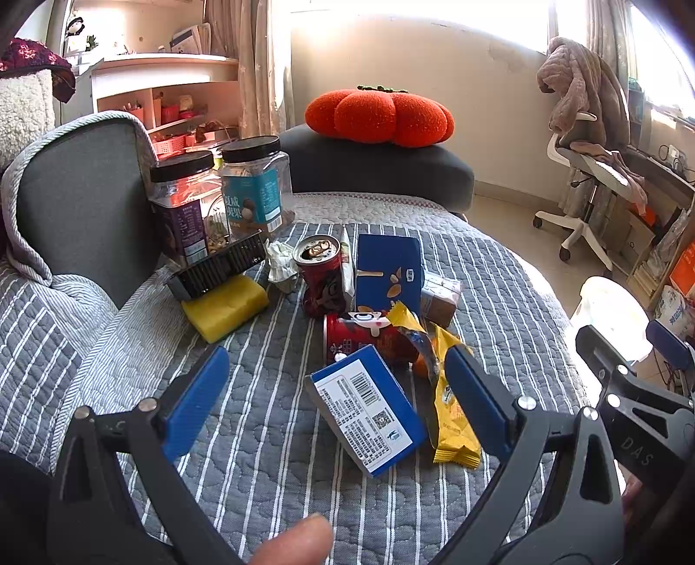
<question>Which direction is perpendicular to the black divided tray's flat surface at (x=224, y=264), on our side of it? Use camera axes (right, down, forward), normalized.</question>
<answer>[0.78, 0.13, -0.61]</answer>
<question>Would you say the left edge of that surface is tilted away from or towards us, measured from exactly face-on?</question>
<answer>towards</answer>
